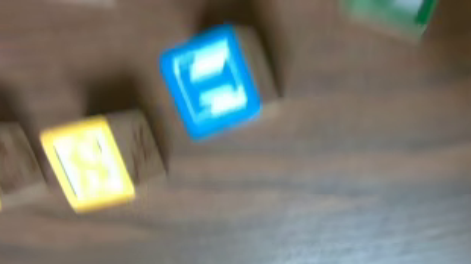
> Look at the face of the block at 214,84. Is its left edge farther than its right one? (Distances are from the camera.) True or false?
true
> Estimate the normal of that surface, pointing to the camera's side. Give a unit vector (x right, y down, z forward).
[-0.32, 0.15, -0.93]
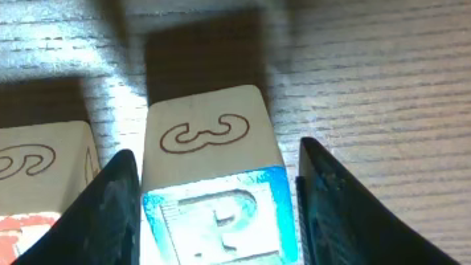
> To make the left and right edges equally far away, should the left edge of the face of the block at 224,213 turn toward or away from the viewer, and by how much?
turn it 7 deg away from the viewer
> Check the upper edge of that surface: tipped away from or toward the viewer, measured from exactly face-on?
toward the viewer
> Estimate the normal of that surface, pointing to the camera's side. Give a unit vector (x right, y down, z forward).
[0.12, 0.49, -0.87]
